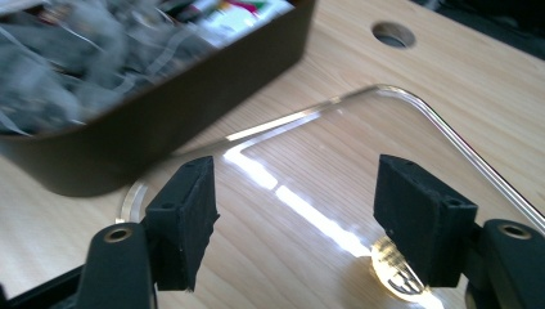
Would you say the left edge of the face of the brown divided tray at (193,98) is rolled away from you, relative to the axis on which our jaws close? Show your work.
Normal (right, down, forward): [0.75, 0.59, -0.30]
Line between the fingertips: [1.00, 0.01, 0.01]
Result: No.
